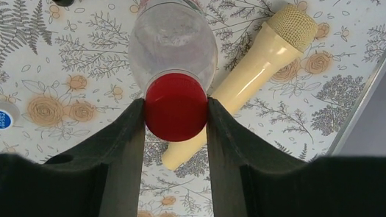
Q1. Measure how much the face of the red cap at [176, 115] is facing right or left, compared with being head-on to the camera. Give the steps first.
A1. Normal (right, down, forward): [0.12, 0.51, -0.85]
Result: 4 degrees right

